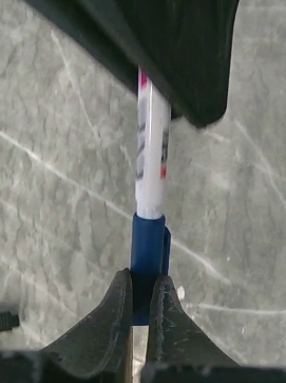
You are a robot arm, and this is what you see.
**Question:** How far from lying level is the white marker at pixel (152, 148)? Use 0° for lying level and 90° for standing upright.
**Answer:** 27°.

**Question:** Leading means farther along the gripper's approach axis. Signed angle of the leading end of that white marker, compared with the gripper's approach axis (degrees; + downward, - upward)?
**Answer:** -62

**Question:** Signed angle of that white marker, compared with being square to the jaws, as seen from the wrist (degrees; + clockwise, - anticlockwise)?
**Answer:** 4

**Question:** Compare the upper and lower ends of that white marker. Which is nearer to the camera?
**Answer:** Upper.

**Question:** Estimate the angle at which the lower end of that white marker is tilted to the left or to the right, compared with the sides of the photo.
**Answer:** 3° left.

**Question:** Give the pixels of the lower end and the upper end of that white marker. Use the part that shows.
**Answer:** (148, 219) and (155, 73)

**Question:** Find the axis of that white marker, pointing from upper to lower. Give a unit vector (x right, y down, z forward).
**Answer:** x=-0.04, y=0.96, z=0.28

